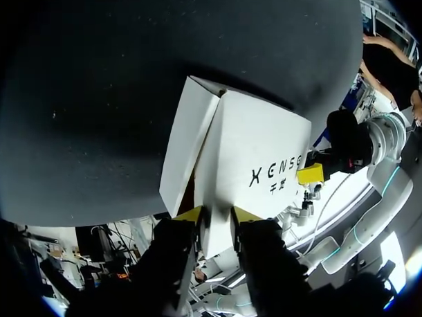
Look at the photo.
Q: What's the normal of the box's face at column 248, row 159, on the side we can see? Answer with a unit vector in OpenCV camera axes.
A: (0.59, 0.28, -0.76)
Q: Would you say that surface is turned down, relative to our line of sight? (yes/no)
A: Yes.
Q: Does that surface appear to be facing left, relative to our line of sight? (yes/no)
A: No.
